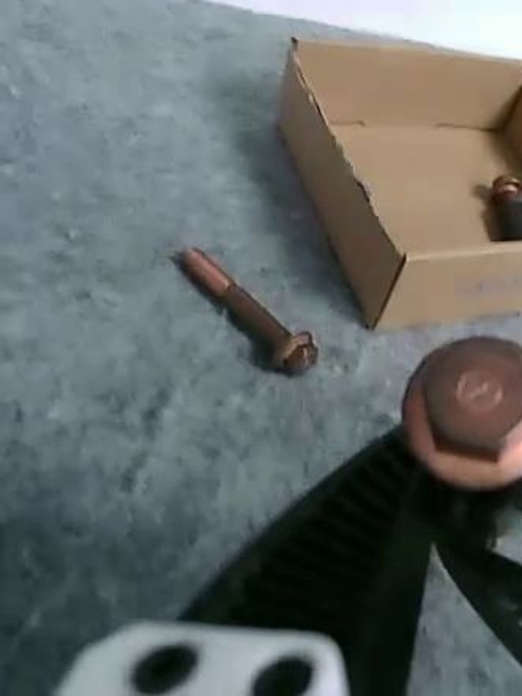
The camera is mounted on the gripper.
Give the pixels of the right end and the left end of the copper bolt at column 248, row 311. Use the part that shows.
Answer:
column 309, row 368 and column 182, row 251
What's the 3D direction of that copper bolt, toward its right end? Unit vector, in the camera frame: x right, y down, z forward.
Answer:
[0.64, 0.63, -0.44]
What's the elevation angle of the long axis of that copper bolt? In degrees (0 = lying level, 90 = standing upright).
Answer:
4°
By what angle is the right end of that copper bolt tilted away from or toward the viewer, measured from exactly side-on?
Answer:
29° toward
